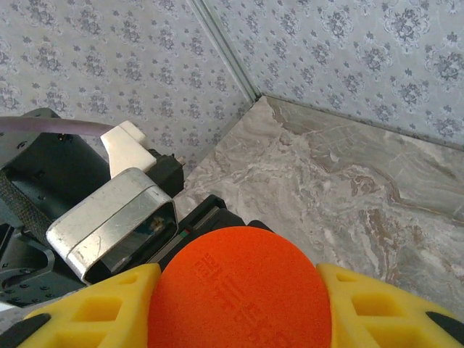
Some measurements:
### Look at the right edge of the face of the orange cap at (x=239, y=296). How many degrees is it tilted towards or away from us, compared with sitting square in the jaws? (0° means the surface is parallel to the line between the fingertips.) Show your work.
Normal (right, down, forward): (-0.03, -0.53, -0.85)
Line between the fingertips: (1.00, -0.02, -0.01)
Result: towards by 1°

